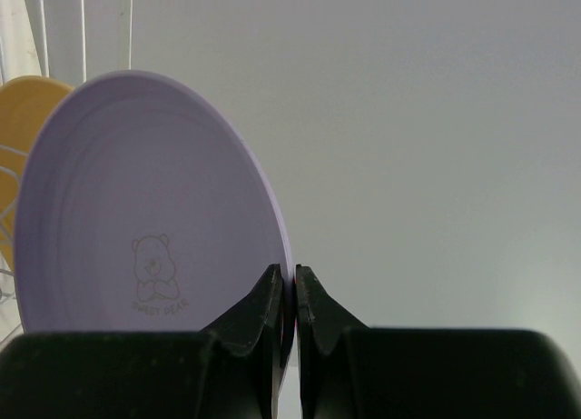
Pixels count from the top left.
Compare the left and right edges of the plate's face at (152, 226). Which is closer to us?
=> The right edge.
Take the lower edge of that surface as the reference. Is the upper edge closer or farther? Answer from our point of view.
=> Closer.
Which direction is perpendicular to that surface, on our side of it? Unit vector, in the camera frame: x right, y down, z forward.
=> [-0.31, 0.08, -0.95]
